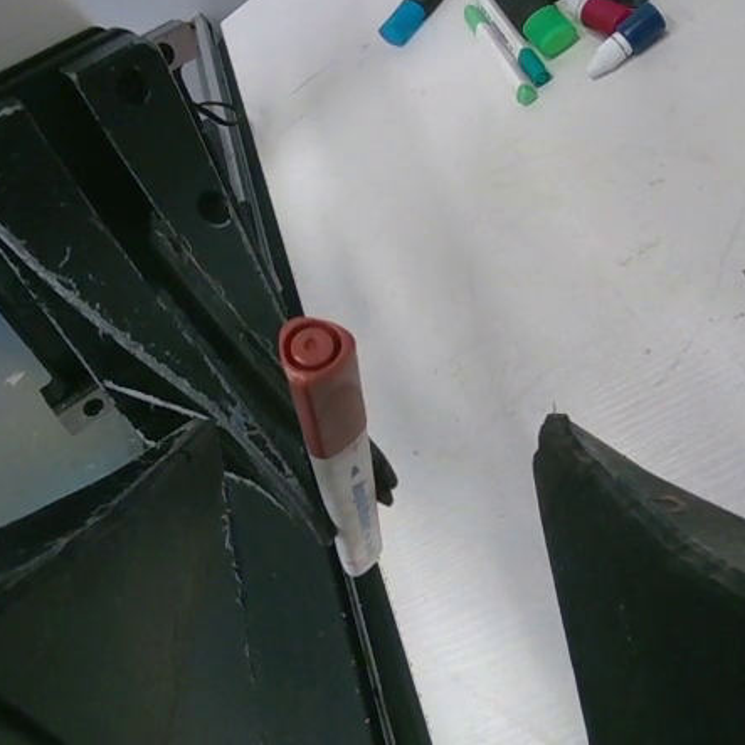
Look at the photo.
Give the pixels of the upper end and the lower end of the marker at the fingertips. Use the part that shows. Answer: (308, 315) and (367, 573)
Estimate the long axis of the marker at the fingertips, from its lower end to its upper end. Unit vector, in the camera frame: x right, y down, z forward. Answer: x=-0.07, y=-0.56, z=-0.83
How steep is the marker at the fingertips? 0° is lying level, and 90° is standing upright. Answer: 62°.
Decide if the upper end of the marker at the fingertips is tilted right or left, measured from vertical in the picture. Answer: Left.
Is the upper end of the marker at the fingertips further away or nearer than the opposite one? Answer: Nearer.
